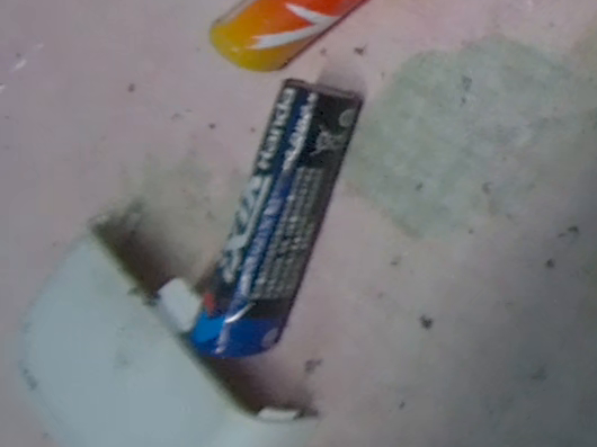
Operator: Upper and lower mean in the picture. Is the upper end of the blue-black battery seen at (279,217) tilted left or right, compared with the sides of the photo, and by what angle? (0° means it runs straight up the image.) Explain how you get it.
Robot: Ends: upper (323,87); lower (232,358)
Result: Right by 19°.
